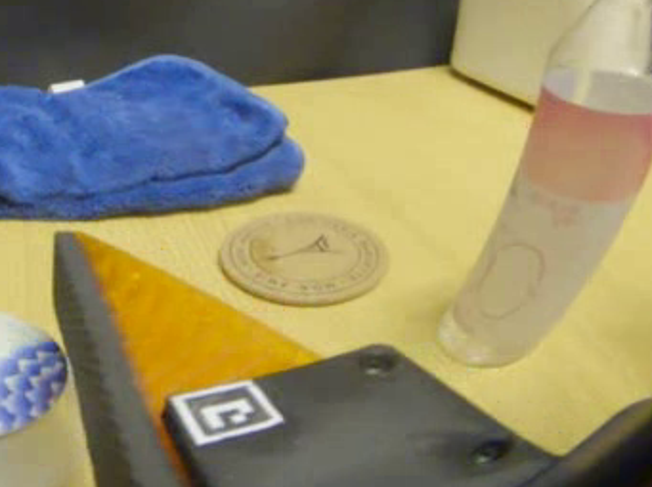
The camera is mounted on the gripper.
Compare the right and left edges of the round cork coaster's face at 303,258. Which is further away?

The right edge.

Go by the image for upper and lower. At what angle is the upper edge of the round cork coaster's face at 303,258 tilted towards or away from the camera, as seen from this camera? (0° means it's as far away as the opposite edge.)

52° away from the camera.

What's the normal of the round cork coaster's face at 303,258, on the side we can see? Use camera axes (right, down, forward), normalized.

x=0.18, y=-0.80, z=-0.58

